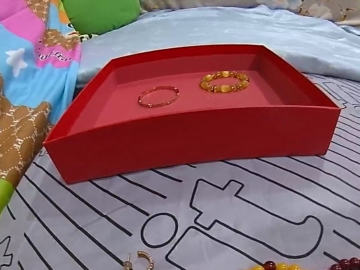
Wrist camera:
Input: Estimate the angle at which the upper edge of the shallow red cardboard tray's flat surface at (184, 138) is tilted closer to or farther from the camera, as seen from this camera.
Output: 36 degrees closer to the camera
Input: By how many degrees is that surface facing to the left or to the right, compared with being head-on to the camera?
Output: 2 degrees to the right
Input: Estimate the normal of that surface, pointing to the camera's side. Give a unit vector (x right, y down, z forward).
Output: x=0.02, y=0.57, z=-0.82
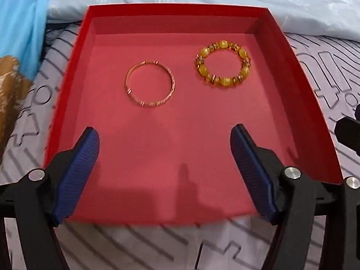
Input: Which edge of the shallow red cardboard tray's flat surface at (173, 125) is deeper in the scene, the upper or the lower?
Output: The upper edge
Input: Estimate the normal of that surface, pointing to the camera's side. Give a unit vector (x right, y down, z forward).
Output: x=0.08, y=-0.40, z=-0.91
